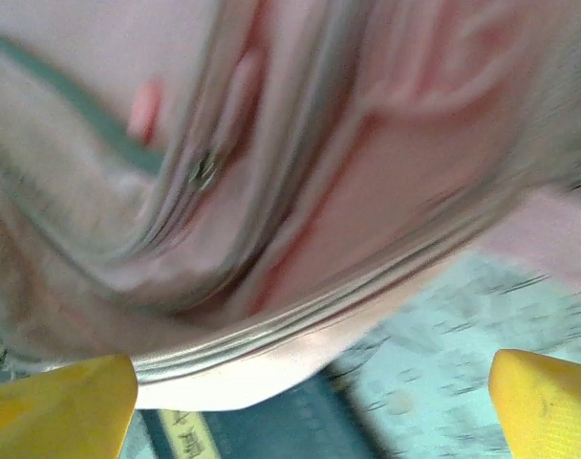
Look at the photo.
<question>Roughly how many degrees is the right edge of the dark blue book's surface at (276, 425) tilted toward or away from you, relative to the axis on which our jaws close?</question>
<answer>30° toward me</answer>
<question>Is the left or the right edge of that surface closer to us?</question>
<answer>the right edge</answer>
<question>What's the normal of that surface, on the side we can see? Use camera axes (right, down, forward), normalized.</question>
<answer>[-0.55, 0.06, -0.84]</answer>
